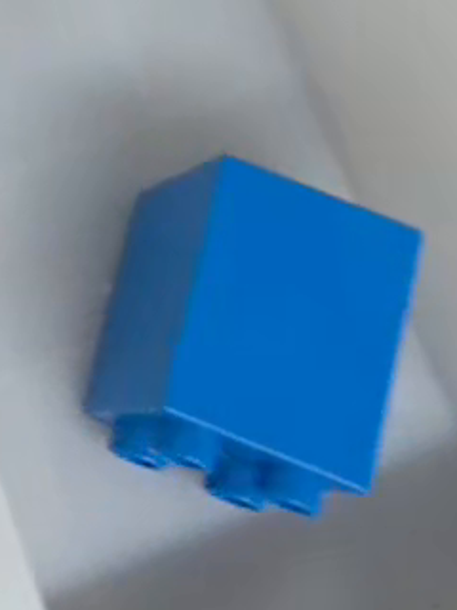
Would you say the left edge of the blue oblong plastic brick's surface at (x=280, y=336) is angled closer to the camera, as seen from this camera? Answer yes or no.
Yes.

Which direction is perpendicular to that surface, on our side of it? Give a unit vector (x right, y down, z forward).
x=0.44, y=-0.11, z=-0.89

